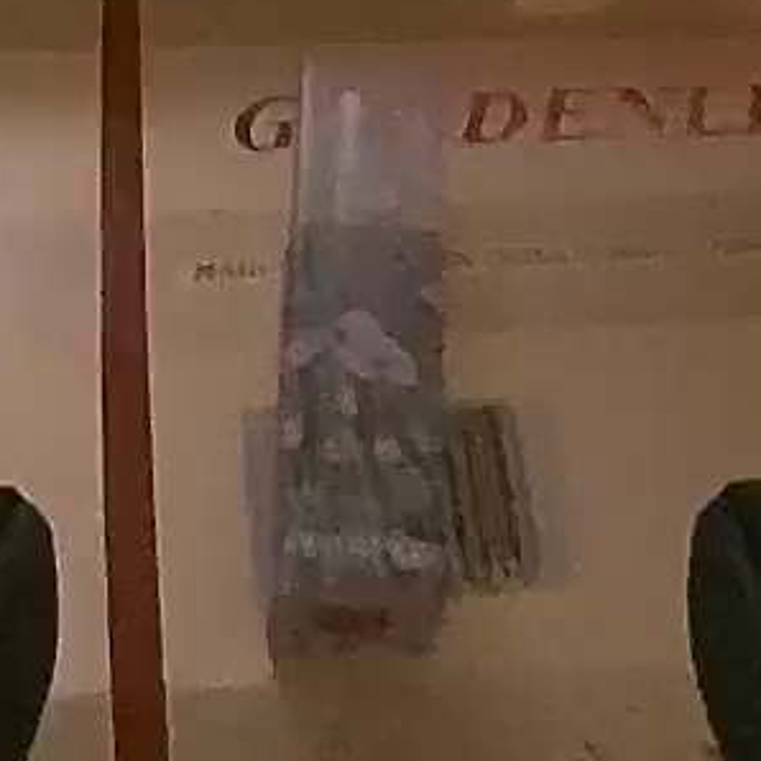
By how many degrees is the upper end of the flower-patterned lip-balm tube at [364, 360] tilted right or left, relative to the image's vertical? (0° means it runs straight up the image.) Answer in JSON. {"direction": "right", "degrees": 1}
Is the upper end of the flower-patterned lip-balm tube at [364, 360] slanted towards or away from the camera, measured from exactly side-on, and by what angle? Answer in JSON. {"direction": "away", "degrees": 32}
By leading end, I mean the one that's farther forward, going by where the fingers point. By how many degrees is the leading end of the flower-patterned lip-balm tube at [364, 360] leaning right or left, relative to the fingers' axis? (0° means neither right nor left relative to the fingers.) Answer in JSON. {"direction": "none", "degrees": 0}
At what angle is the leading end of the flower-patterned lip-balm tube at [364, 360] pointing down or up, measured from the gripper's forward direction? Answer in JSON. {"direction": "up", "degrees": 35}
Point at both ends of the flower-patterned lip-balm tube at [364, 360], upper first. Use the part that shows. [367, 59] and [361, 660]
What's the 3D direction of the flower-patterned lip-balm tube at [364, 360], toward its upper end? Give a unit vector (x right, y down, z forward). x=0.00, y=-0.87, z=0.50
